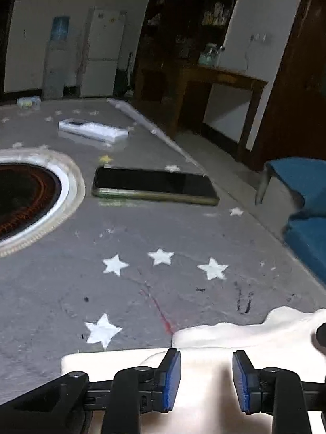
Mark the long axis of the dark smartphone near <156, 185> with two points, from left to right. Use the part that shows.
<92, 179> and <219, 193>
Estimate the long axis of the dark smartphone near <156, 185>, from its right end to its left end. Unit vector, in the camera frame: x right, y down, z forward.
(-0.99, -0.10, -0.12)
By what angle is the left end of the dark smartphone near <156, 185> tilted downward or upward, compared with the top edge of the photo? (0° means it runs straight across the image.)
6 degrees up
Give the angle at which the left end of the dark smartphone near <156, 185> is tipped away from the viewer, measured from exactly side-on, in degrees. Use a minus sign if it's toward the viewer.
-5
